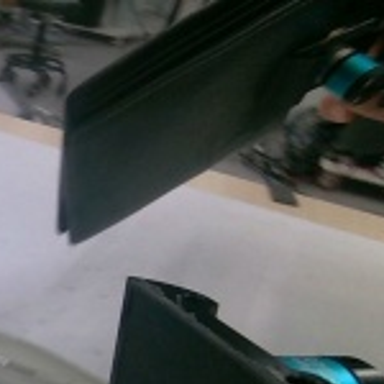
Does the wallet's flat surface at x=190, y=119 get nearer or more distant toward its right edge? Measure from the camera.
More distant
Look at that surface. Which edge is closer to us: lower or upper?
The upper edge
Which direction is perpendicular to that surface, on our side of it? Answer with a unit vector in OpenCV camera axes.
x=0.59, y=0.65, z=-0.48
